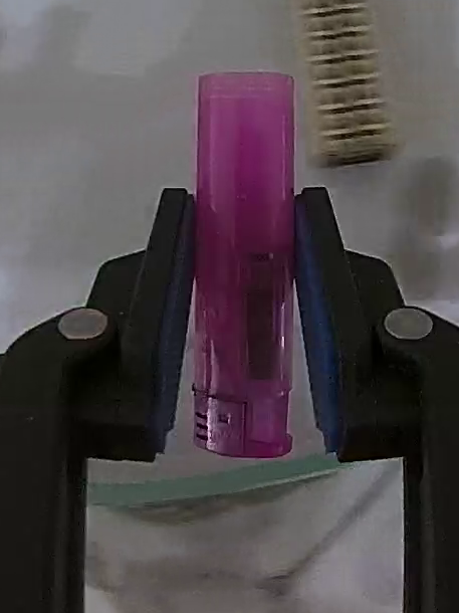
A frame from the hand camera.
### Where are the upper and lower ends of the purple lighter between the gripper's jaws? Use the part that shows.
<246, 72> and <242, 458>

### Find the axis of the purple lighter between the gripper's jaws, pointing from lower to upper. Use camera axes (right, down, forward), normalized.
(0.01, -0.97, -0.26)

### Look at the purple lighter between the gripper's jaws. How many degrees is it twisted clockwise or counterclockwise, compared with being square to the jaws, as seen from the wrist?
0 deg

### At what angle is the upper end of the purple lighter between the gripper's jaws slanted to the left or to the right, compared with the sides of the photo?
right by 1 deg

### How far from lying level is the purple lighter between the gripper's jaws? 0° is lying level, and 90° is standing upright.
14 deg

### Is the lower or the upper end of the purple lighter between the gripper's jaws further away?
lower

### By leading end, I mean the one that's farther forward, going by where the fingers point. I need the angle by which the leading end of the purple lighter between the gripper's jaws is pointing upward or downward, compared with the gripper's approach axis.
up by 66 deg

